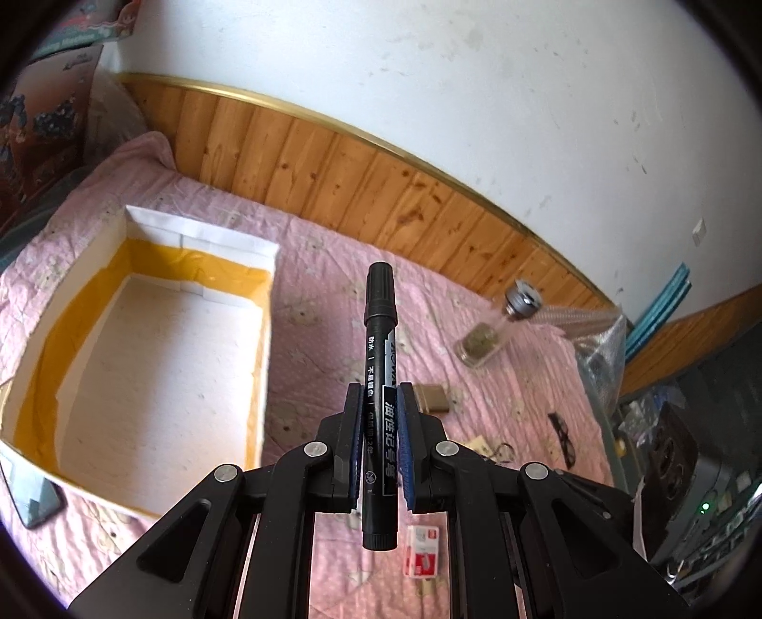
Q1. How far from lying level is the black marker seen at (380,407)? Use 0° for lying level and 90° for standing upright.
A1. 14°

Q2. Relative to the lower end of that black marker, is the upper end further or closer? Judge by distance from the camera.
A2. Further

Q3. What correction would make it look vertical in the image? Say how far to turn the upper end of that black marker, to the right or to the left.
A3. Turn it 1° left

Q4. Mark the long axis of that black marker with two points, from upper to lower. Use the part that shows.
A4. (381,262) and (377,550)

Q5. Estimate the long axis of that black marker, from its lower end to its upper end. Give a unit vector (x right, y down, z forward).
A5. (0.01, -0.85, 0.52)

